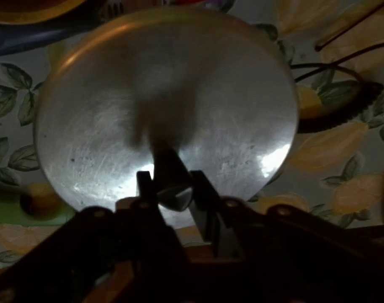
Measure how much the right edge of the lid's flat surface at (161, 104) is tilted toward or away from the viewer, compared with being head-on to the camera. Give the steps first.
Normal (right, down, forward): (0.22, 0.62, -0.75)
Result: 10 degrees away from the viewer
